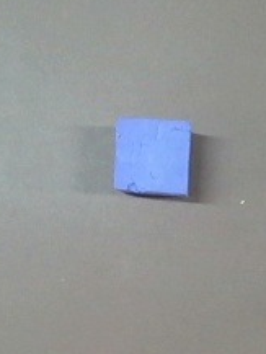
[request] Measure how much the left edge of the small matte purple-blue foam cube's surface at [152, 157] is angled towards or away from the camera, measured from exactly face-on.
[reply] 0 degrees
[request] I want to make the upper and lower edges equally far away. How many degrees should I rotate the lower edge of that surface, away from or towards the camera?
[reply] turn it 9 degrees away from the camera
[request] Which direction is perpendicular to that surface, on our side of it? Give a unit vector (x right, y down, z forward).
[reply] [-0.03, -0.13, -0.99]
